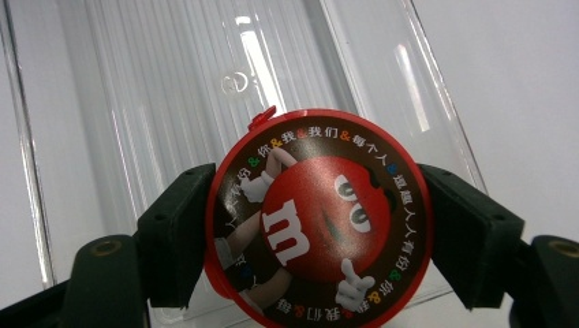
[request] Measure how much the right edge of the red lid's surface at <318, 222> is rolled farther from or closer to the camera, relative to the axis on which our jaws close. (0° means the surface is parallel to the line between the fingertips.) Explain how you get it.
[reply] Normal (right, down, forward): (0.01, -0.11, -0.99)
Line between the fingertips: (1.00, 0.01, 0.01)
Result: 0°
